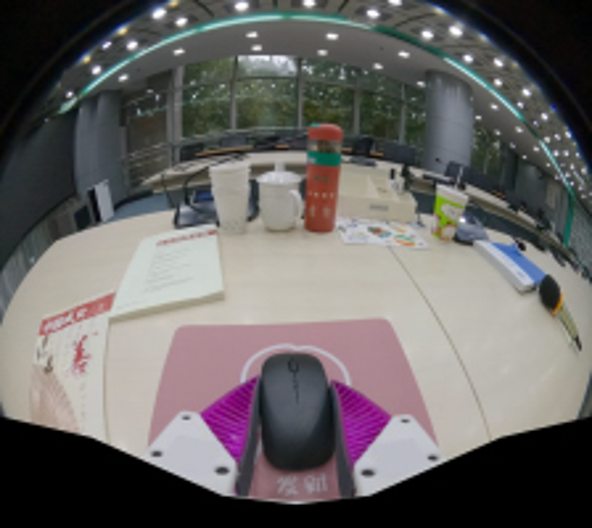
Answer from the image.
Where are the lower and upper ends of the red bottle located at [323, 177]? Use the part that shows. [320, 231] and [326, 124]
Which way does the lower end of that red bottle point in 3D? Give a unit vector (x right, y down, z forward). (-0.02, 0.88, 0.48)
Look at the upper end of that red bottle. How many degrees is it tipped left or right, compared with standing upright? 1° left.
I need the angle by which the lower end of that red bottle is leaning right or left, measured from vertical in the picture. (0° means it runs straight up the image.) 3° left.
